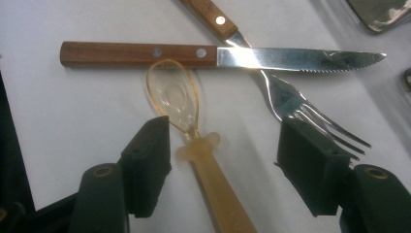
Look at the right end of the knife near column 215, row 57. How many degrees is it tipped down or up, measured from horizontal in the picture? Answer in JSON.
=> {"direction": "down", "degrees": 2}
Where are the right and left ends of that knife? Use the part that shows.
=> column 382, row 64 and column 59, row 51
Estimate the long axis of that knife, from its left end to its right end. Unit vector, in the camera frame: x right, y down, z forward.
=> [1.00, 0.03, 0.02]
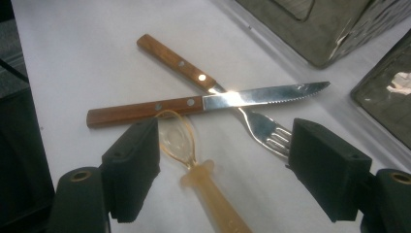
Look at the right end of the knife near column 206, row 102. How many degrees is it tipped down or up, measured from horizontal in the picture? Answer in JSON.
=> {"direction": "up", "degrees": 7}
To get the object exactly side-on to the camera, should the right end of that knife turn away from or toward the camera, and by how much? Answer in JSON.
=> {"turn": "toward", "degrees": 2}
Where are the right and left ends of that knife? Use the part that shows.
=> column 329, row 87 and column 85, row 118
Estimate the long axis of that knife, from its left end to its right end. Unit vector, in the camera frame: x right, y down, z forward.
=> [0.99, -0.12, 0.01]
